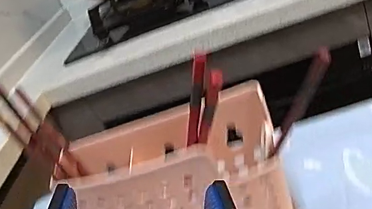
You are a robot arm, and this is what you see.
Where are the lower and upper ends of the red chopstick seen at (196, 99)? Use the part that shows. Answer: (191, 147) and (200, 52)
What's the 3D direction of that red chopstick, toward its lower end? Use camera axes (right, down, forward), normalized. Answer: [-0.06, 0.79, 0.62]
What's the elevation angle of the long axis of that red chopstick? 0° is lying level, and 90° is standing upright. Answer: 64 degrees.
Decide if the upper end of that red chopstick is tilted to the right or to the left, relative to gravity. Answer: Right.
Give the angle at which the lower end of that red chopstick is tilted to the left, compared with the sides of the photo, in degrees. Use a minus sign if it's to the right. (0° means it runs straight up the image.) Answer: 6
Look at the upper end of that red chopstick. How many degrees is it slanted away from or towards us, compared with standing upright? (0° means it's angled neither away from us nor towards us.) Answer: Towards by 13 degrees.
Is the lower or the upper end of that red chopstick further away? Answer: Lower.
